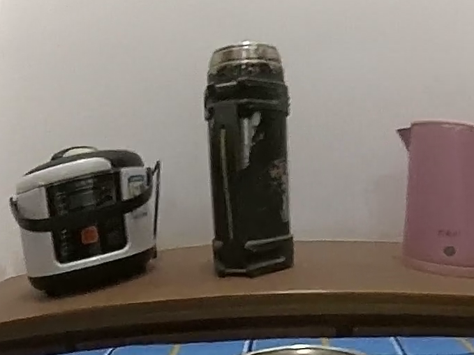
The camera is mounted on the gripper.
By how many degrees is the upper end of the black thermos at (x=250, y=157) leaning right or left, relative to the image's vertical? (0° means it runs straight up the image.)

1° left.

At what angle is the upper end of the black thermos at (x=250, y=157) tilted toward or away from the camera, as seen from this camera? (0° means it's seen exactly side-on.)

5° away.

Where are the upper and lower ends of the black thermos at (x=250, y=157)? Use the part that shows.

(x=250, y=41) and (x=252, y=277)

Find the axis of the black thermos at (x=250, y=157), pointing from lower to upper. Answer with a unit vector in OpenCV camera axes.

[-0.03, -1.00, 0.04]

